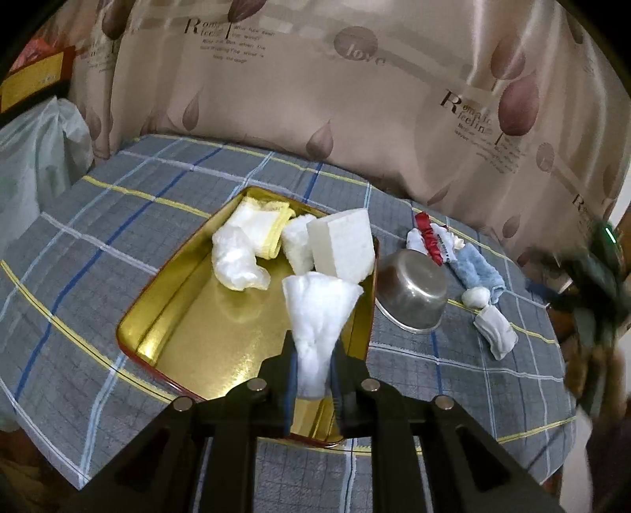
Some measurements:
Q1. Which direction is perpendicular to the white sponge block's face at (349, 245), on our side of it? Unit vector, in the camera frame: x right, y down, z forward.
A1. x=0.70, y=0.00, z=-0.71

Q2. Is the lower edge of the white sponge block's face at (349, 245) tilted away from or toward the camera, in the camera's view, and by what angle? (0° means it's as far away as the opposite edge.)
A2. Toward the camera by 3°.

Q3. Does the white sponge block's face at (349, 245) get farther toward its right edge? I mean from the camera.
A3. Yes.

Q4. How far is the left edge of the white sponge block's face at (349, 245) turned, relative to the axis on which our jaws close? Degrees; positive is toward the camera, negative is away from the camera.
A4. 43

